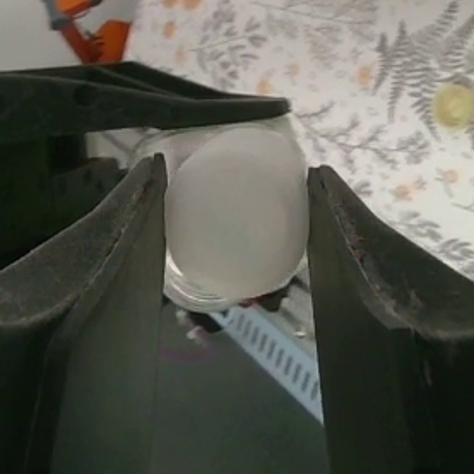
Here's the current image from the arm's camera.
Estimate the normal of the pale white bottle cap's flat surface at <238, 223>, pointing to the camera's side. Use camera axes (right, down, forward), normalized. [-0.03, 0.26, -0.96]
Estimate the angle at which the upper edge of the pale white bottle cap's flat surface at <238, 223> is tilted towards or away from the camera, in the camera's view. Towards by 14 deg.
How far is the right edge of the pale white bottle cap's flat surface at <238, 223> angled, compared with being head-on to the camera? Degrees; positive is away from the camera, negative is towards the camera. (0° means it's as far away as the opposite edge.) -2
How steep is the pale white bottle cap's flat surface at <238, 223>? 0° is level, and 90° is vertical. 48 deg.
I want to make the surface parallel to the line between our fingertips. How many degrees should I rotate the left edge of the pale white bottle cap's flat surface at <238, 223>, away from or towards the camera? Turn it towards the camera by 1 deg.
